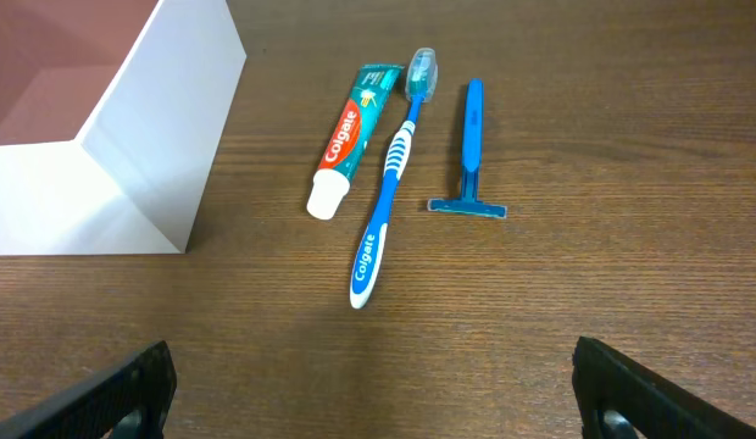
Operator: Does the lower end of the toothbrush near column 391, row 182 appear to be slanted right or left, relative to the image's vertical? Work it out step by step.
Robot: Ends: lower column 352, row 307; upper column 432, row 49
Result: left
